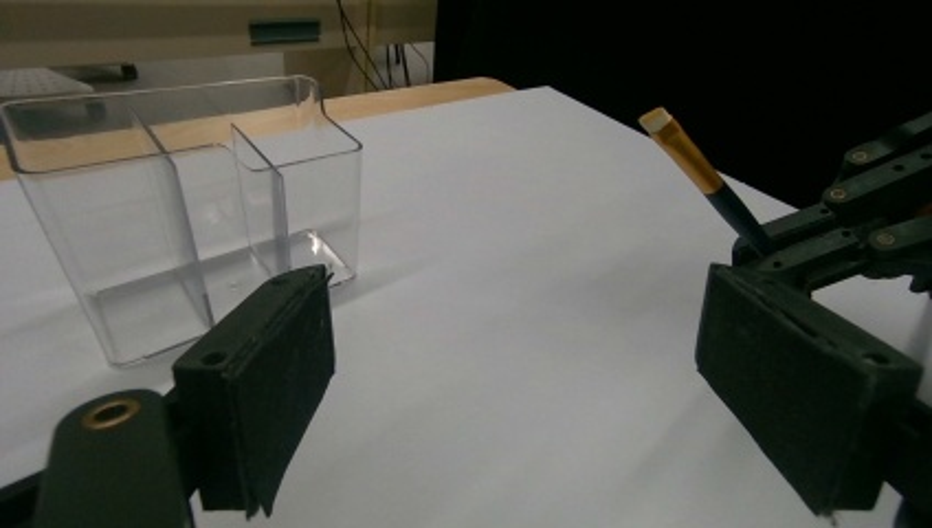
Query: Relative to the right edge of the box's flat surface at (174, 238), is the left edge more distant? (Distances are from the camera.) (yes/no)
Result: No.
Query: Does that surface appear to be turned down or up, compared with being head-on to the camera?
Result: Down.
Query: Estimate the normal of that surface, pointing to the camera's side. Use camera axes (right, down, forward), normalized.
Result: (0.63, 0.58, -0.51)
